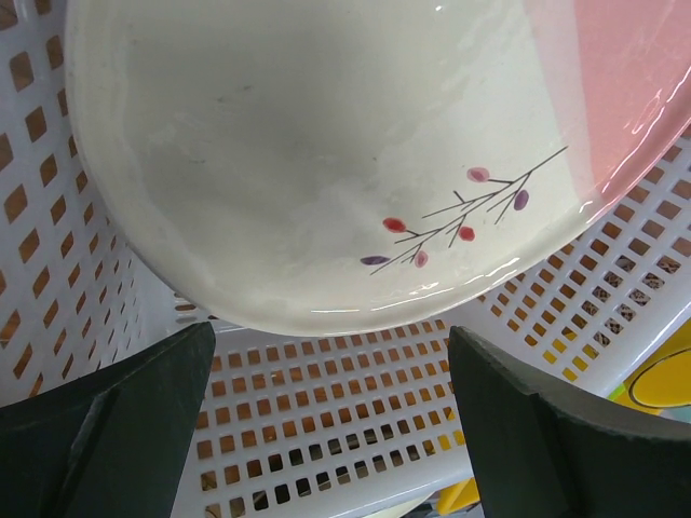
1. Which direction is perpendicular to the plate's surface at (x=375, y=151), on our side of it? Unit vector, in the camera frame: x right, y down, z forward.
[0.33, 0.72, -0.61]
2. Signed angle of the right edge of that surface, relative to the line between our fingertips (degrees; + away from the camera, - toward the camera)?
20
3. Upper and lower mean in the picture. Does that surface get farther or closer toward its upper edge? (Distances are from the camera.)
closer
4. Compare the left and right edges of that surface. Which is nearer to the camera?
left
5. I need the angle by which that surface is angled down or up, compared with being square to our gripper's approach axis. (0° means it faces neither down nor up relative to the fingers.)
down by 2 degrees
